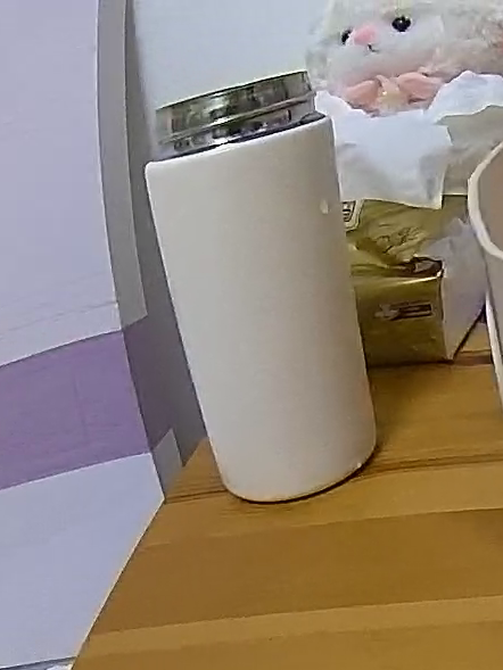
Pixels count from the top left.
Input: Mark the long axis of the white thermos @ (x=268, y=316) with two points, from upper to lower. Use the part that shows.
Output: (x=237, y=136) and (x=309, y=497)
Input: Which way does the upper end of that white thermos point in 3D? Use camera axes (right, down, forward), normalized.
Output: (-0.24, -0.91, -0.35)
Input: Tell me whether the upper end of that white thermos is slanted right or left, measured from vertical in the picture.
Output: Left
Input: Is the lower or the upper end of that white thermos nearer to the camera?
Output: The upper end
